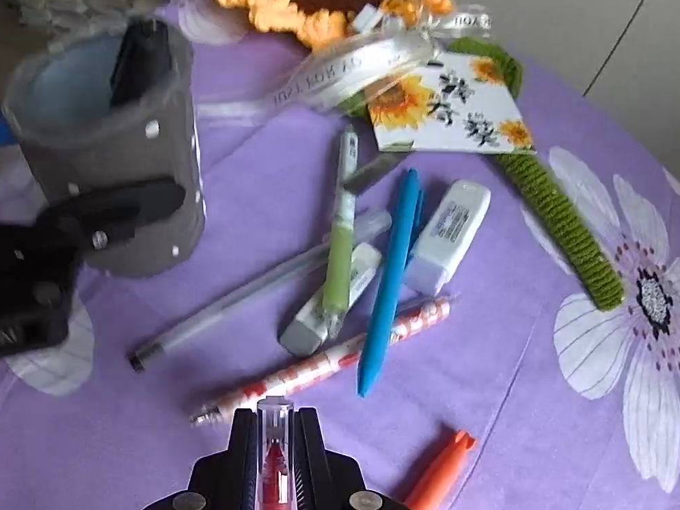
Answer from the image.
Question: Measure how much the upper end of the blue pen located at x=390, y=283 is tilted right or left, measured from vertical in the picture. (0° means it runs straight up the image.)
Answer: 13 degrees right

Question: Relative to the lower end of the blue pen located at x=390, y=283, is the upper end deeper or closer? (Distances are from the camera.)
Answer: deeper

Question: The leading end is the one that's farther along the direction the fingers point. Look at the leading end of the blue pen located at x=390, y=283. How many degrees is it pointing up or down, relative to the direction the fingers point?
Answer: 45 degrees up

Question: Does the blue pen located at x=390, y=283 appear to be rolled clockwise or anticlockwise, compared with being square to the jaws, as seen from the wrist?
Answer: clockwise

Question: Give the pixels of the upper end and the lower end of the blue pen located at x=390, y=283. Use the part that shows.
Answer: x=414, y=169 and x=361, y=396

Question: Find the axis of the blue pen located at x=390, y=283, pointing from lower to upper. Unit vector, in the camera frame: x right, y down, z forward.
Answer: [0.25, -0.74, 0.62]

